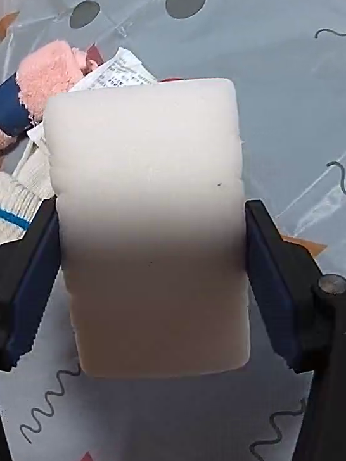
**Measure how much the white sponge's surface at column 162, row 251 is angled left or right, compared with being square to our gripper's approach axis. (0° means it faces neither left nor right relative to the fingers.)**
1 degree left

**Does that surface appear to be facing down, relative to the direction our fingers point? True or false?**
false

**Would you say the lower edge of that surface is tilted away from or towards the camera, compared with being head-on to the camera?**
away

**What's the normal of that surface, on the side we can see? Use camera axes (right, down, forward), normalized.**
x=0.04, y=0.28, z=-0.96

